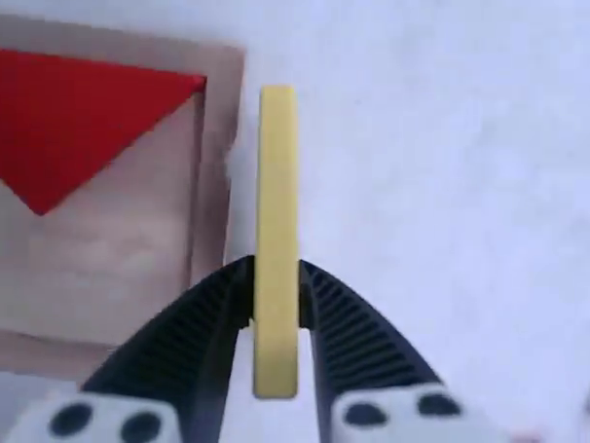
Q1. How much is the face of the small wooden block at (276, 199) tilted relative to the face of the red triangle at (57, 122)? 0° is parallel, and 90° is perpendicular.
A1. 29°.

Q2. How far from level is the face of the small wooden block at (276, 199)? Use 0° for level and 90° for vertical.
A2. 27°.

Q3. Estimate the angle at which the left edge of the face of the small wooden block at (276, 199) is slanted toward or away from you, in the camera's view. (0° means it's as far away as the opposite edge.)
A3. Toward by 1°.

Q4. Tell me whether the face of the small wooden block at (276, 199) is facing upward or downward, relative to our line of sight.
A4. Up.

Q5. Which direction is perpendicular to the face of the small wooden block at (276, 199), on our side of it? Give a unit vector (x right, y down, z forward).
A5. [0.06, -0.11, -0.99]

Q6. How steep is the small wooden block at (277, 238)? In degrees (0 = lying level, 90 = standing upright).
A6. 28°.

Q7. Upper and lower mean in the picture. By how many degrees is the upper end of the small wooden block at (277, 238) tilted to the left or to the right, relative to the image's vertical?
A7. 0°.

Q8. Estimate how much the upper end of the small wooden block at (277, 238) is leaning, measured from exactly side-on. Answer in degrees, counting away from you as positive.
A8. 6

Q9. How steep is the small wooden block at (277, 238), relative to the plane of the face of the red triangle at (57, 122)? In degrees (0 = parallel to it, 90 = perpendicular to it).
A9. 30°.

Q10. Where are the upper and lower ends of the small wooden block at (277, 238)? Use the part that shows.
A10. (278, 86) and (277, 397)

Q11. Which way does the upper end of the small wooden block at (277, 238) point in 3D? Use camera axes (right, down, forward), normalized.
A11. [0.00, -0.99, 0.14]

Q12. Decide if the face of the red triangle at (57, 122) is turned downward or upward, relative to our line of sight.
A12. Down.

